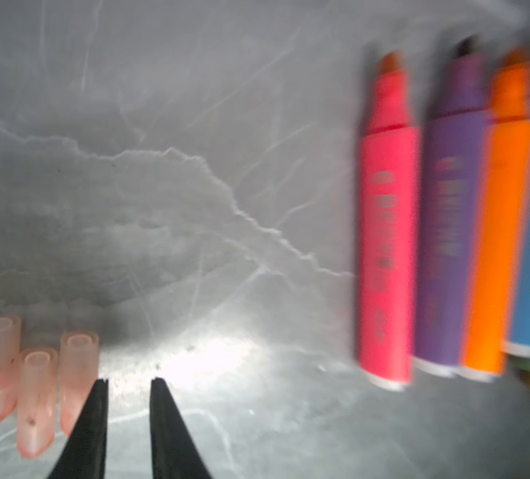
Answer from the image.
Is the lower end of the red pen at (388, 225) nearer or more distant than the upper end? more distant
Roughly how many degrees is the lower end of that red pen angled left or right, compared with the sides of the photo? left by 1 deg
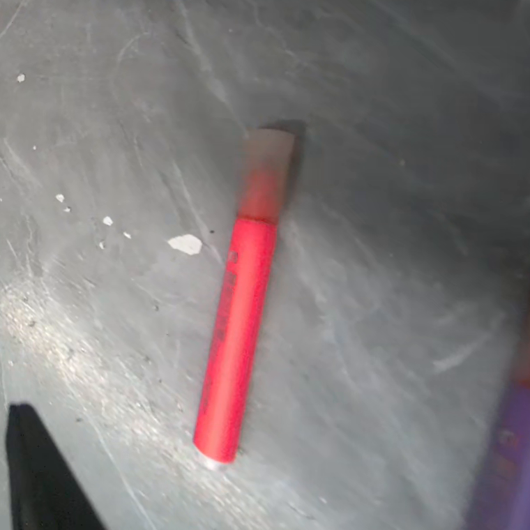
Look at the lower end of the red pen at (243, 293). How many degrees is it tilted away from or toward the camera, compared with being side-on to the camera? away by 7 deg
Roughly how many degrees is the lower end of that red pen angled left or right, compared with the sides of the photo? left by 11 deg
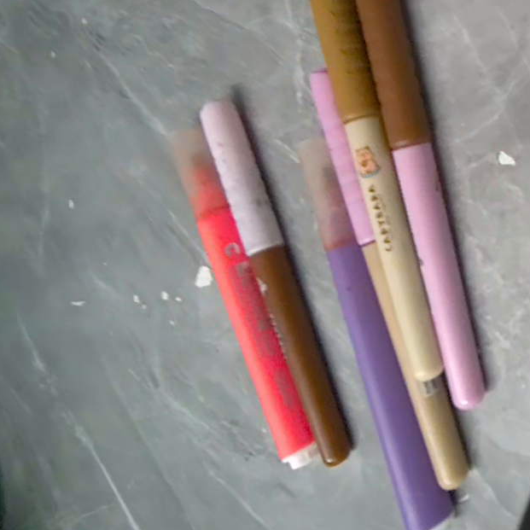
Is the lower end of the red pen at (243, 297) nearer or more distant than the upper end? nearer
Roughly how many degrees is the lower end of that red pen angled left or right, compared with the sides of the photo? right by 19 deg
